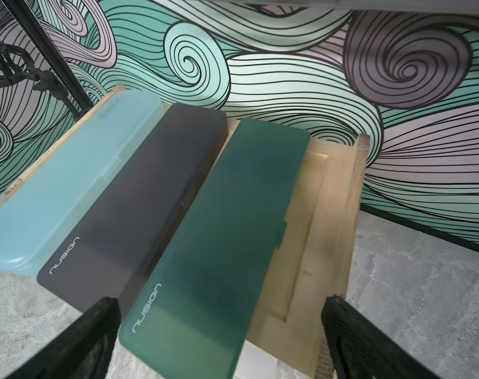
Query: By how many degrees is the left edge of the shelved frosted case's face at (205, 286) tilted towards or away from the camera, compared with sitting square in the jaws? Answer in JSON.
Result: {"direction": "away", "degrees": 6}
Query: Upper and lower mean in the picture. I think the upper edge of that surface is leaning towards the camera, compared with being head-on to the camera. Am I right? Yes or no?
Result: No
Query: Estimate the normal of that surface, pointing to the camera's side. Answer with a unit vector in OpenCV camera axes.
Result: x=-0.01, y=-0.56, z=-0.83
